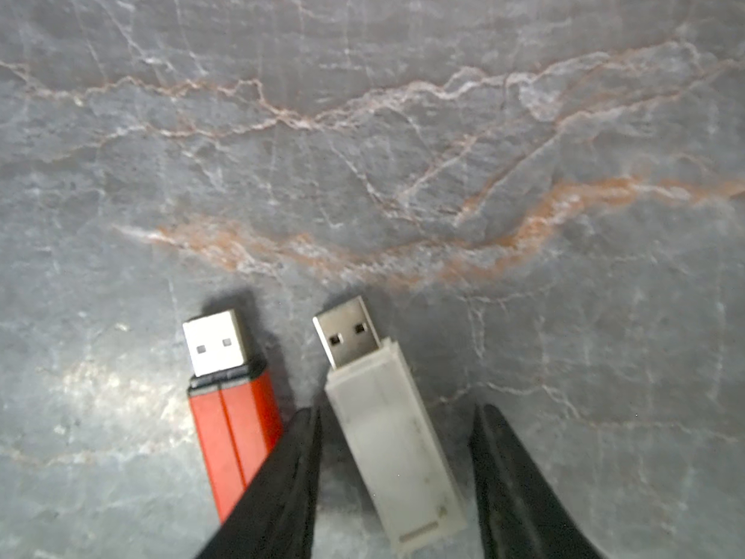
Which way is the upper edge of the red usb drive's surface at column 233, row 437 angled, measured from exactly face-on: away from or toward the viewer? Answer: Toward.
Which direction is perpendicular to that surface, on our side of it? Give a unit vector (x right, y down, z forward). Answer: [-0.05, 0.21, -0.98]
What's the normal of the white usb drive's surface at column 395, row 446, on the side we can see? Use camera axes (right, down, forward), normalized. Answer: [0.01, 0.25, -0.97]
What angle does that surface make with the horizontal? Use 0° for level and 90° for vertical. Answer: 5°.
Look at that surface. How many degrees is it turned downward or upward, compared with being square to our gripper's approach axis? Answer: 23° up.
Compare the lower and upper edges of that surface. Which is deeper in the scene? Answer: Lower.
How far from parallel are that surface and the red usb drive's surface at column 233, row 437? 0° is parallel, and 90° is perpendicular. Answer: 4°.
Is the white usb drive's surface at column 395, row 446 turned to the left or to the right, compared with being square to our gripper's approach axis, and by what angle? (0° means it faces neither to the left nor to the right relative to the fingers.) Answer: 5° right.
